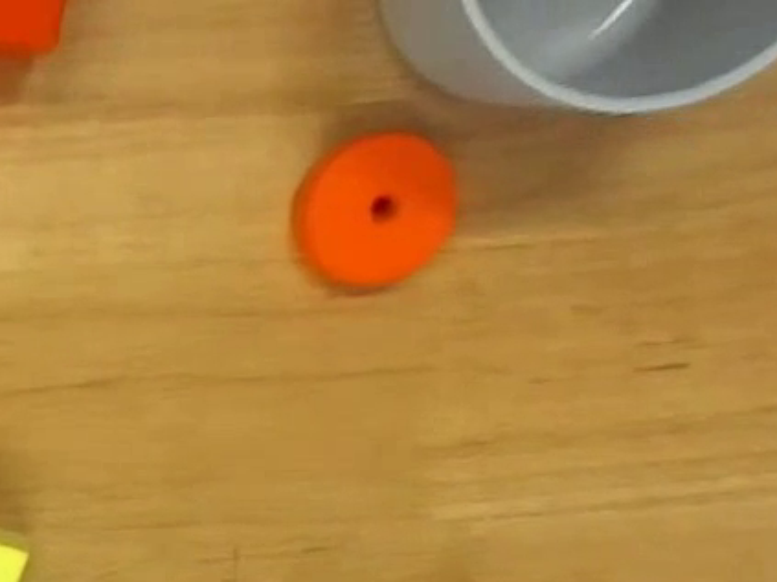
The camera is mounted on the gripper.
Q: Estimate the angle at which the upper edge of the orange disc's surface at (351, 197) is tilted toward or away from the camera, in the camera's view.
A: 0°
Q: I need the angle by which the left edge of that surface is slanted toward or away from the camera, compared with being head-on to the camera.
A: toward by 21°
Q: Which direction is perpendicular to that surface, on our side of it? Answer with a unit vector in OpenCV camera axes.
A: (0.38, 0.06, -0.92)
